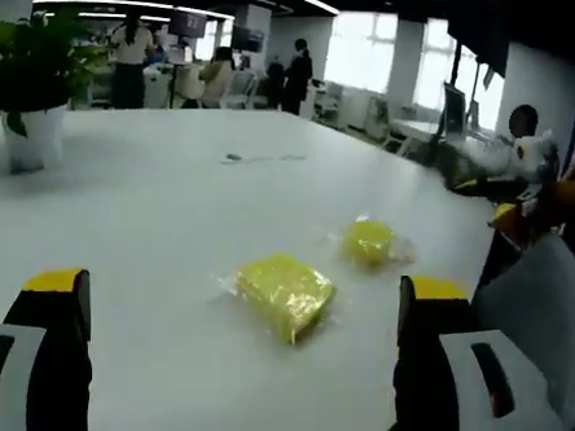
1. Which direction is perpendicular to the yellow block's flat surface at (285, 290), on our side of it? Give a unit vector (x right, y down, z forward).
x=0.23, y=-0.83, z=-0.51
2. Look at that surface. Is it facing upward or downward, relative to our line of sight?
Upward.
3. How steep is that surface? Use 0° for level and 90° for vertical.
2°.
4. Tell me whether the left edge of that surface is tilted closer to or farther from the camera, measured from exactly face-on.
Closer to the camera.
